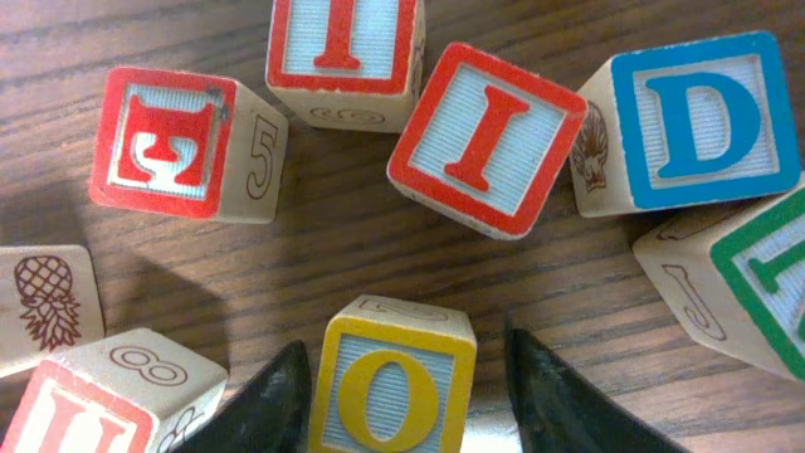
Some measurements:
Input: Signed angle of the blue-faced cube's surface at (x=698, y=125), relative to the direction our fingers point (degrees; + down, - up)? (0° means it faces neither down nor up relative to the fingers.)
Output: -27
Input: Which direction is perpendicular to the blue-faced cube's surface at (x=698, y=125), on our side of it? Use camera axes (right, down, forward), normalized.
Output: (-0.08, -0.04, -1.00)
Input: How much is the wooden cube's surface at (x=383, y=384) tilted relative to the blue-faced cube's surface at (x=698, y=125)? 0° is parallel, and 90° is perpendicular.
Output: 0 degrees
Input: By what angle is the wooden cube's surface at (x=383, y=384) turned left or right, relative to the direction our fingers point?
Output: Left by 5 degrees
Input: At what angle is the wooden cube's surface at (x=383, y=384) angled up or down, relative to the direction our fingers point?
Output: Up by 27 degrees
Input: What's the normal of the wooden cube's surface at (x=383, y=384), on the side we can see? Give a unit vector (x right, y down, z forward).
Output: (-0.08, -0.04, -1.00)
